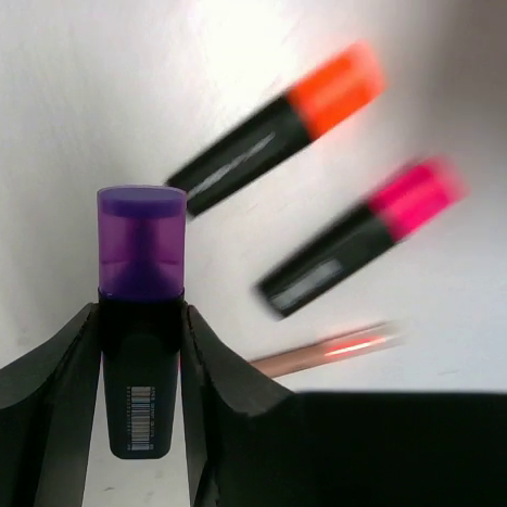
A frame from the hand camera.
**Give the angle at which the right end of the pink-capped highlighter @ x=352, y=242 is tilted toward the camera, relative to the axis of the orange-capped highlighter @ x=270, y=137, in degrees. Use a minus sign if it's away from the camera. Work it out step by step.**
Ends: right x=449, y=167; left x=269, y=305
Axis, left to right (right, down, forward): [0.77, -0.63, -0.06]
Other ends: right x=375, y=58; left x=181, y=203
Other axis, left to right: [0.82, -0.57, -0.04]
Result: 2

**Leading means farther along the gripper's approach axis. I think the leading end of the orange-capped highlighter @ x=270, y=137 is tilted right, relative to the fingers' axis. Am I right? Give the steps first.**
Ends: right x=375, y=58; left x=181, y=203
Axis, left to right (right, down, forward): [0.82, -0.57, -0.04]
Fingers: [-0.13, -0.76, 0.64]
Result: yes

